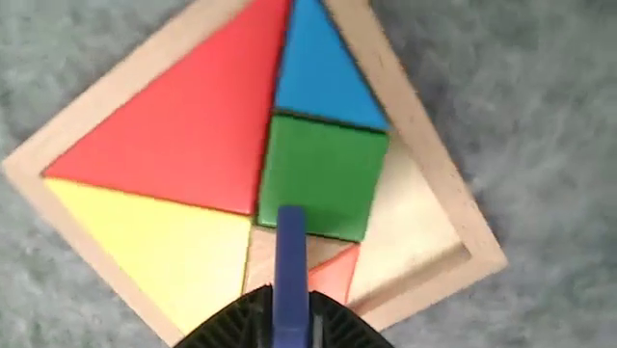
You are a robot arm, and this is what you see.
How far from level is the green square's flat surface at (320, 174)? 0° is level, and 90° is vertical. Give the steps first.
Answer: Normal (right, down, forward): (-0.05, 0.28, -0.96)
Up: (-0.10, 0.30, -0.95)
Result: 3 degrees
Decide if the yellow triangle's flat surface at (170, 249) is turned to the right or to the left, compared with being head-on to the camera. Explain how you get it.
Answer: Normal (right, down, forward): (-0.11, 0.30, -0.95)
Result: left
